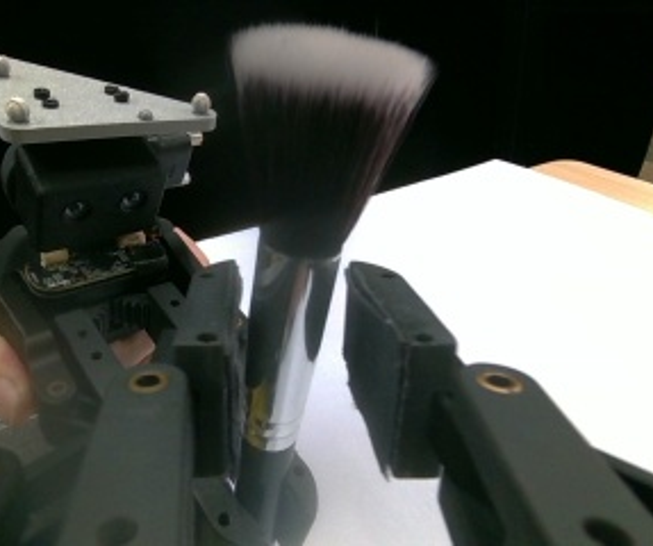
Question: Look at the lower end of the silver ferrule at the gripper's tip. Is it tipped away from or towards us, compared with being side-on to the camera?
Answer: away

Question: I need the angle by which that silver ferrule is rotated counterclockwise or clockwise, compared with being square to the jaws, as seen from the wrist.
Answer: CW by 6 deg

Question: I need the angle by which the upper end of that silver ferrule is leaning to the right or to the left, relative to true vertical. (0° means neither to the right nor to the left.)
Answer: right by 16 deg

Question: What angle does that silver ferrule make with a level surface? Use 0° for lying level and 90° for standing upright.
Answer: 73 deg

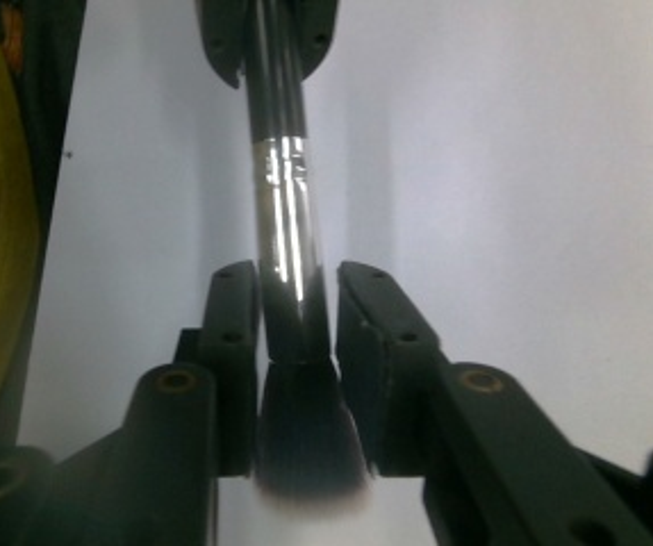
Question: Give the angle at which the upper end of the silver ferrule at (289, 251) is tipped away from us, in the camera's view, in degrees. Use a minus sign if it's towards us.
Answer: 4

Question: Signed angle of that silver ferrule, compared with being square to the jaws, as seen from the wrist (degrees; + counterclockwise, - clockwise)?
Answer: 8

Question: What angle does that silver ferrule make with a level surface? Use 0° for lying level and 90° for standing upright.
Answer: 5 deg

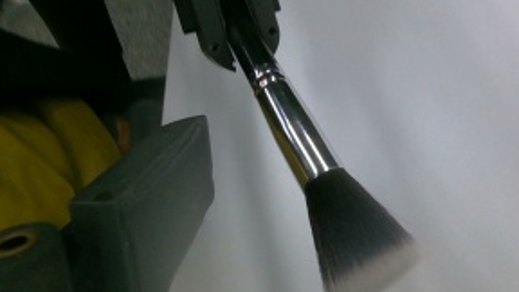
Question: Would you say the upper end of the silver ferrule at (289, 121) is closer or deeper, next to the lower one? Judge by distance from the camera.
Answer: deeper

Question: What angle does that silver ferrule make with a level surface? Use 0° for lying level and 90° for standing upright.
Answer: 4 deg

